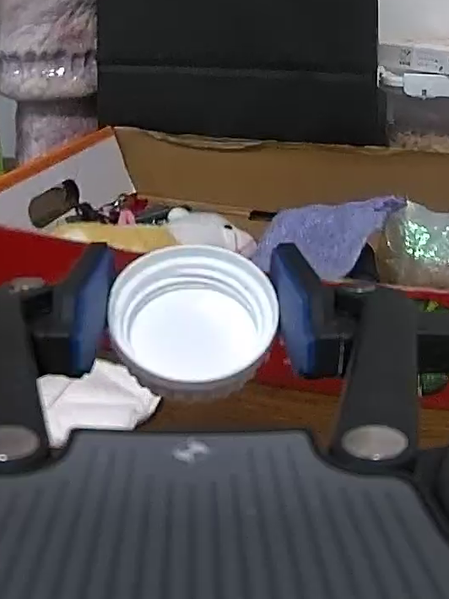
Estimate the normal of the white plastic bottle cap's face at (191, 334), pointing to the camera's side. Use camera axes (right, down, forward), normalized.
[0.05, -0.61, -0.79]
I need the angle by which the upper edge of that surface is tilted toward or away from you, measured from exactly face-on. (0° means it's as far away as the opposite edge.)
34° away
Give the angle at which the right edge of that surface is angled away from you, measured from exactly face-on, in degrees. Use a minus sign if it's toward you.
1
